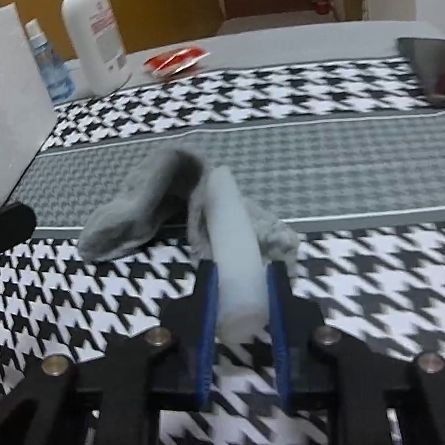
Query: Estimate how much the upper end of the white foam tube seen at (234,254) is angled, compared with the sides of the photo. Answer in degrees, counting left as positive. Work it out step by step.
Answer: Ends: upper (218,167); lower (250,341)
Result: 10
